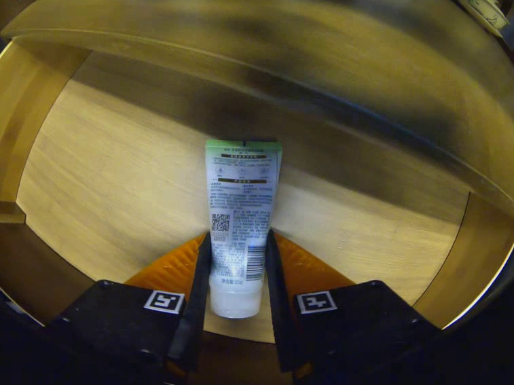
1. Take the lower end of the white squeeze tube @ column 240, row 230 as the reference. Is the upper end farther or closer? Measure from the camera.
Closer.
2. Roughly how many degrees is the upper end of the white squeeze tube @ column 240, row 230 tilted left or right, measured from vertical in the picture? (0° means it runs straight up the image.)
Right by 3 degrees.
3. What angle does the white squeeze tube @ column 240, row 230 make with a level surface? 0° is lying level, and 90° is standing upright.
13 degrees.
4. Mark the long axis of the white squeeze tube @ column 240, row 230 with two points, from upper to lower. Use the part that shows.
column 245, row 140 and column 235, row 318
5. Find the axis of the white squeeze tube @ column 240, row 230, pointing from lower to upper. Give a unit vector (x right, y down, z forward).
x=0.05, y=-0.97, z=-0.23
